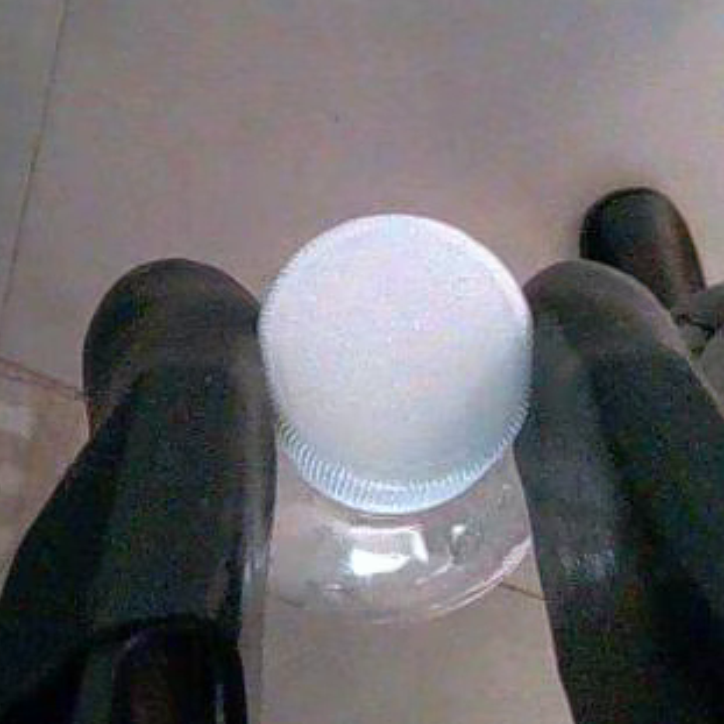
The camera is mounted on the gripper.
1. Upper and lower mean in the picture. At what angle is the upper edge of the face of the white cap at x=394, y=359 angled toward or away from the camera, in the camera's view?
Away by 3°
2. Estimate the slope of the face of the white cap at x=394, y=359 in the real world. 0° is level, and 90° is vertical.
18°
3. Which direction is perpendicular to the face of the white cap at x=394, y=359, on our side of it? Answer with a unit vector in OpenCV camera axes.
(-0.01, -0.05, -1.00)
